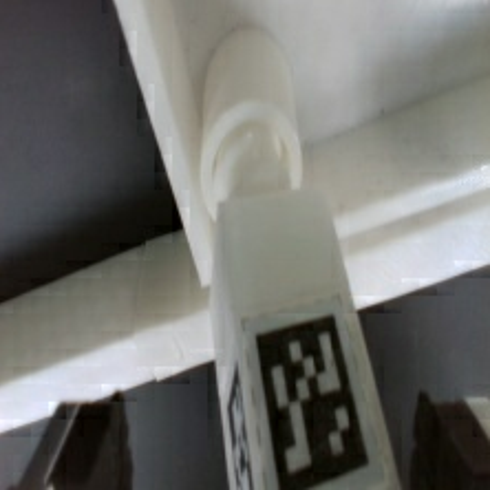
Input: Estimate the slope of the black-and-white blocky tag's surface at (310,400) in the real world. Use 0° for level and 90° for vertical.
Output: 79°
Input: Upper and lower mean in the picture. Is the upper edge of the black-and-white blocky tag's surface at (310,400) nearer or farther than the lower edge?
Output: Farther
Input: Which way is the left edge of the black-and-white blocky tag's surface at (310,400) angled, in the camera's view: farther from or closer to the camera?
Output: Closer to the camera
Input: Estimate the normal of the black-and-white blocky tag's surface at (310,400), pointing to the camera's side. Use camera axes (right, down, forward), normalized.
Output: (0.12, -0.53, -0.84)
